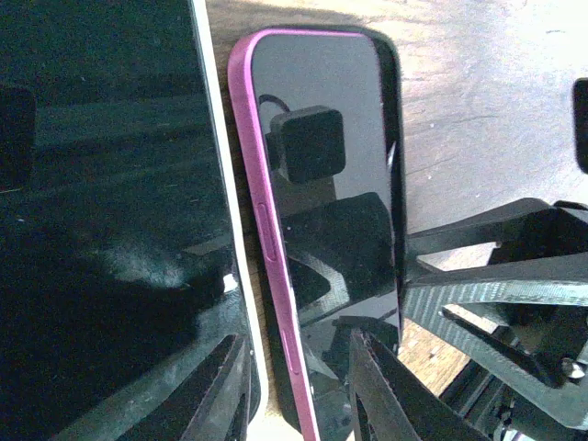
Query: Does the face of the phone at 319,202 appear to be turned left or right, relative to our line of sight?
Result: Right.
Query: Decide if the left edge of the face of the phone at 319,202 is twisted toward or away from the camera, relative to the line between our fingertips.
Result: Toward.
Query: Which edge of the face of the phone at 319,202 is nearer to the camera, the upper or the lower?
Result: Upper.
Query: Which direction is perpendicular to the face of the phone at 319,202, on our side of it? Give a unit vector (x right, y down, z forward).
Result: [0.66, 0.14, -0.74]
